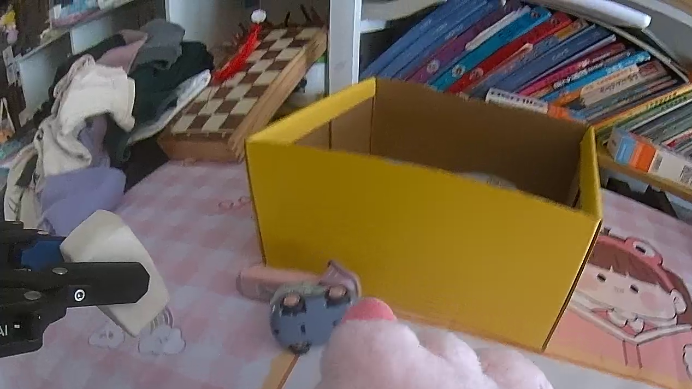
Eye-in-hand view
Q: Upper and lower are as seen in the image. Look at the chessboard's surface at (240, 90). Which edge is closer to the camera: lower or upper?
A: Lower.
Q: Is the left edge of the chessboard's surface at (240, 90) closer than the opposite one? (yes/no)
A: No.
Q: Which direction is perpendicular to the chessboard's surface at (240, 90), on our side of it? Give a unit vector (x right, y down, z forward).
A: x=-0.20, y=-0.59, z=-0.78
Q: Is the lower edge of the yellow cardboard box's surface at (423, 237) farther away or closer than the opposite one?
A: Farther away.
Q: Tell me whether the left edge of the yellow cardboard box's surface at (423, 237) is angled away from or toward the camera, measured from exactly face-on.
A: Away.
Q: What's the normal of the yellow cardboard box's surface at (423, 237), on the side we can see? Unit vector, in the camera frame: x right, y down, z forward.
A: x=-0.45, y=0.44, z=-0.78
